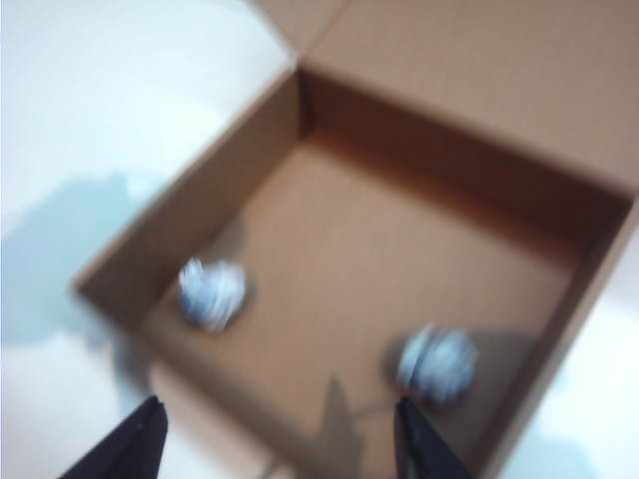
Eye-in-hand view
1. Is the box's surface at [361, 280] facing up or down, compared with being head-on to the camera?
Up.
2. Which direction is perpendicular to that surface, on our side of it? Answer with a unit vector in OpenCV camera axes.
x=-0.19, y=-0.44, z=-0.88
